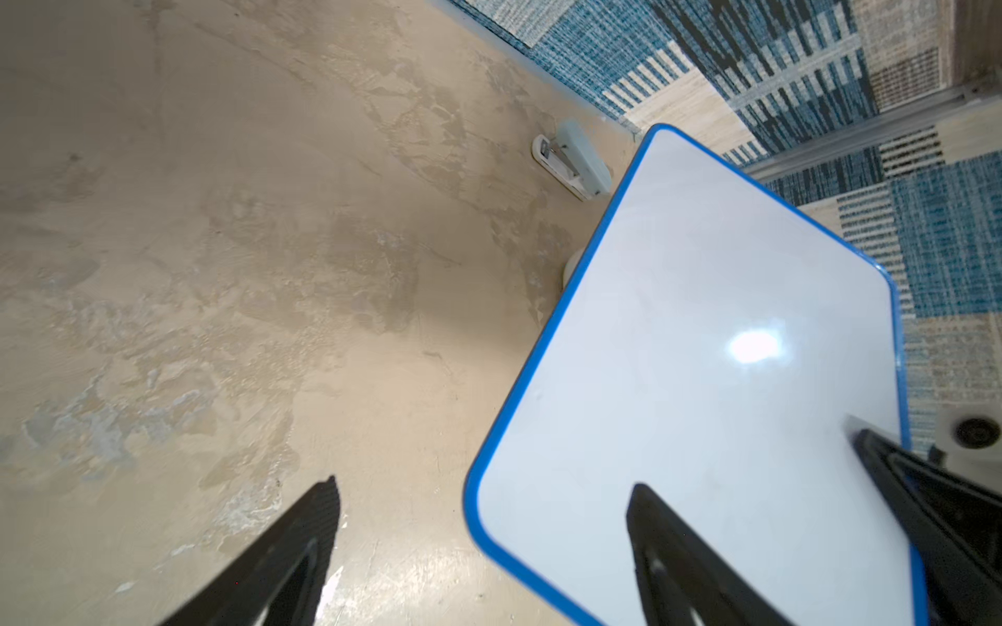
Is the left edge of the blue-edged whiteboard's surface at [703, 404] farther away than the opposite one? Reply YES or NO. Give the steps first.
Normal (right, down, forward): (0.32, -0.27, -0.91)
Result: NO

